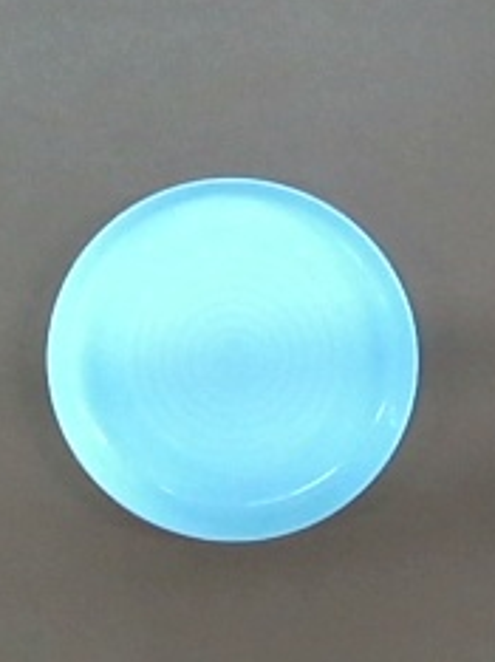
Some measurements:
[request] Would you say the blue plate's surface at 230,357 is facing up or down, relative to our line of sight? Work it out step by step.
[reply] Normal (right, down, forward): x=-0.01, y=0.17, z=-0.99
Result: down
